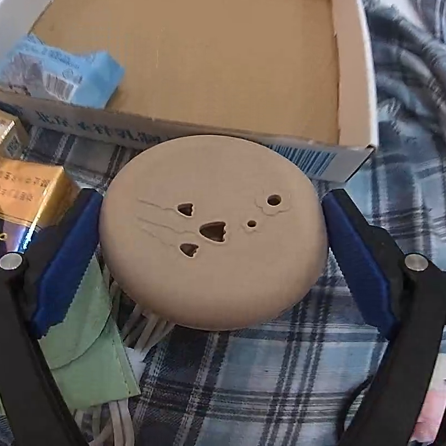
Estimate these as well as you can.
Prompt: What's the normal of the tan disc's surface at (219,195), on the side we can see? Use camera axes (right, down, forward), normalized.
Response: [0.04, -0.42, -0.91]

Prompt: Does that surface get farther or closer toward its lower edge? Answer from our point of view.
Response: closer

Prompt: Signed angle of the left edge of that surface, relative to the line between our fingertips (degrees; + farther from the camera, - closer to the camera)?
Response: 0

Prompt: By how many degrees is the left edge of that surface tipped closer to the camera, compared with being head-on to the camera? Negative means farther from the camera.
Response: 2

